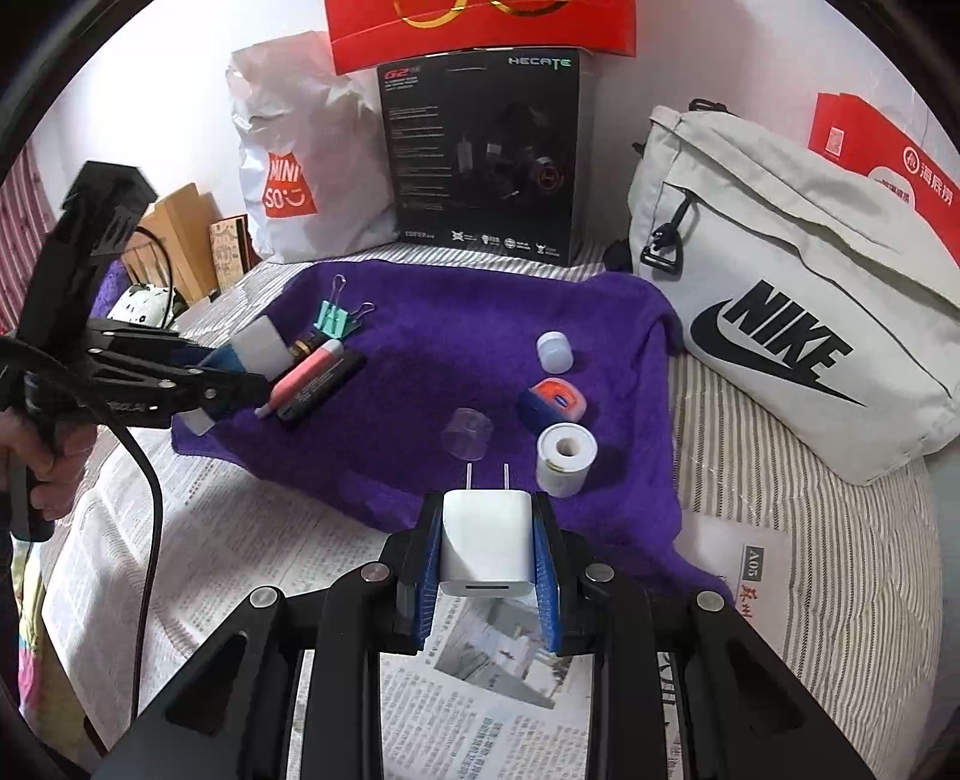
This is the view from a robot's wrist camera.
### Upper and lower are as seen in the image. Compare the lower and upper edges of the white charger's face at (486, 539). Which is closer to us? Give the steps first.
Normal (right, down, forward): (-0.05, -0.57, -0.82)
Result: Lower

